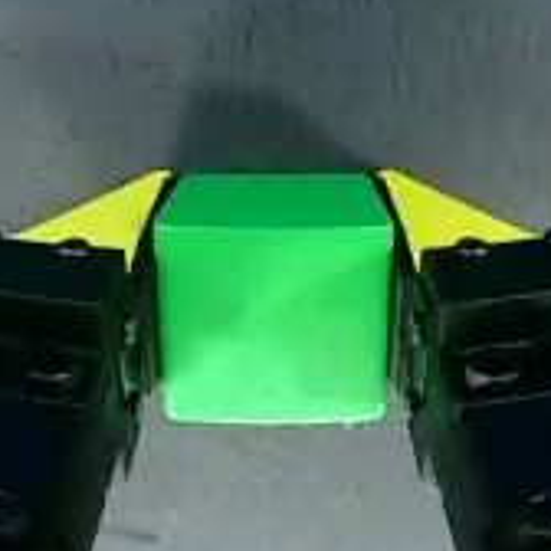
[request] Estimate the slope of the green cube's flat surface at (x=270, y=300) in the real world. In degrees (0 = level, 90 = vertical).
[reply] 6 deg
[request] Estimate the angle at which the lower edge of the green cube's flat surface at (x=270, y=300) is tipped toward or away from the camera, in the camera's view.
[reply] 29 deg away
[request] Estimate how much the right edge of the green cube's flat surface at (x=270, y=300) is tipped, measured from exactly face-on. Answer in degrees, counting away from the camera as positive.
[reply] -2
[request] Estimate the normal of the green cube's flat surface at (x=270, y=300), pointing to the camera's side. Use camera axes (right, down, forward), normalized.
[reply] [-0.02, 0.45, -0.89]
